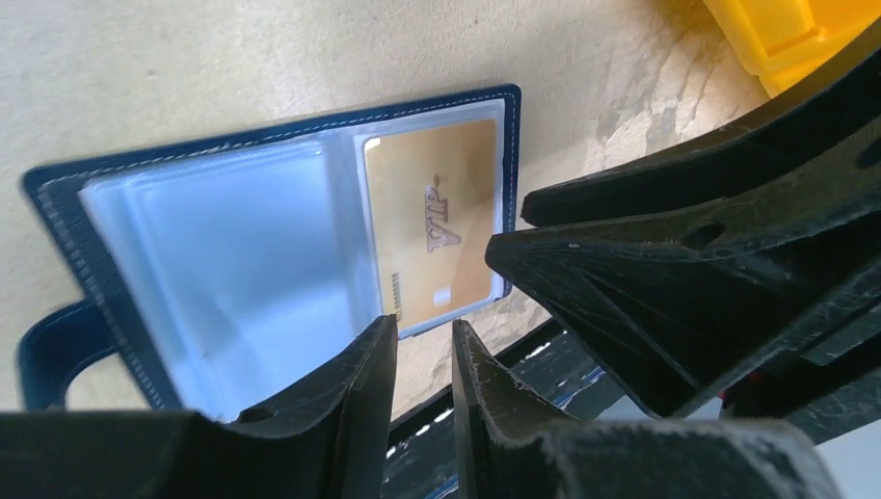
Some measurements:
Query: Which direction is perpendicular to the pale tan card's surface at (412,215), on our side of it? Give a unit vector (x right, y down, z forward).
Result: [0.50, 0.40, -0.76]
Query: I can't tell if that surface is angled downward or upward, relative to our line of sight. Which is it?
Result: Down.
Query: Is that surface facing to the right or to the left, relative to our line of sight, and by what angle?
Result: 29 deg right.
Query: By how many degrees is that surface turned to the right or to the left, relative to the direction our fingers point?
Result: 32 deg right.
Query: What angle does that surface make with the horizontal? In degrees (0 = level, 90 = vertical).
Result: 1 deg.
